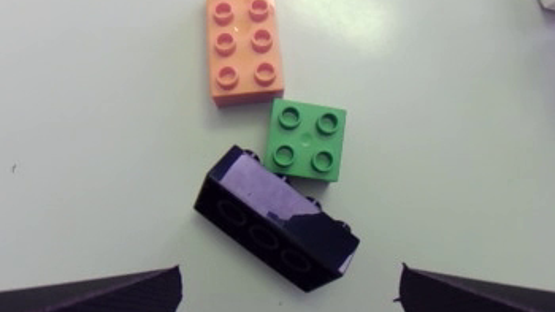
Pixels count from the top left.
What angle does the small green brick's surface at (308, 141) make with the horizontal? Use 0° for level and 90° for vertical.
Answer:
2 degrees.
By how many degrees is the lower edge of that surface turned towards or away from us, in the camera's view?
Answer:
9 degrees towards us.
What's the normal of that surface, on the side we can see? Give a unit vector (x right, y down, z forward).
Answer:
x=0.06, y=-0.11, z=-0.99
